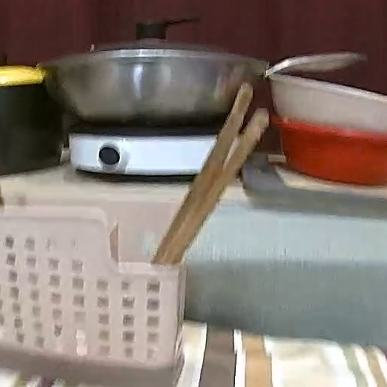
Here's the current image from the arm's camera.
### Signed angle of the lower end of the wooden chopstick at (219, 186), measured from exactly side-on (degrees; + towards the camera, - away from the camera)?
-34

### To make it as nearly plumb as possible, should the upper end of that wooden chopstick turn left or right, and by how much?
Turn it 28 deg left

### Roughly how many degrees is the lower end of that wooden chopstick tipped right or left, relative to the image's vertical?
33 deg left

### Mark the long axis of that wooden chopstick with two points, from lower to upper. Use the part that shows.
(169, 262) and (267, 111)

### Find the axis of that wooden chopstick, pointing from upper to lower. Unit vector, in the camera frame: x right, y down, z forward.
(-0.43, 0.70, 0.57)

